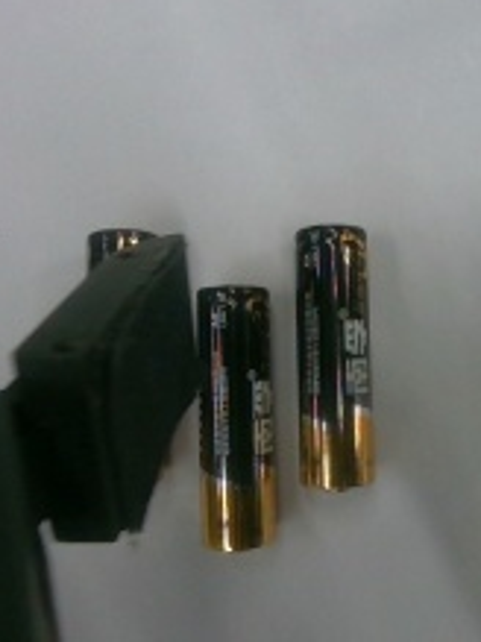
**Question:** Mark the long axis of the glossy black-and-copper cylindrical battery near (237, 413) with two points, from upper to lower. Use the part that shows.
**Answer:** (234, 285) and (240, 549)

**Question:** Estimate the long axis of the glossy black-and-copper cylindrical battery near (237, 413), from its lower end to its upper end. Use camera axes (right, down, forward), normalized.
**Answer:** [-0.03, -1.00, 0.04]

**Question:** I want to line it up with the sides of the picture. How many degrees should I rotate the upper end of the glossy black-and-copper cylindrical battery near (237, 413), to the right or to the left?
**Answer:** Turn it to the right by 1 deg.

